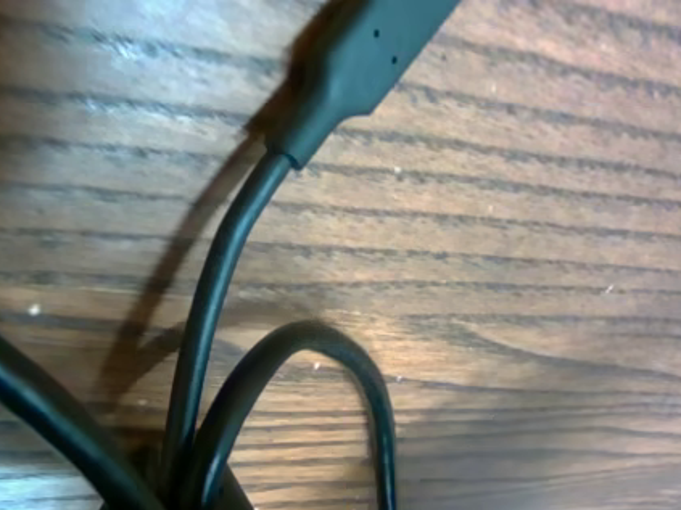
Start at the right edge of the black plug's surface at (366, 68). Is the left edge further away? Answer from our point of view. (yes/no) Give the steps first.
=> Normal (right, down, forward): [0.65, 0.33, -0.68]
Result: No
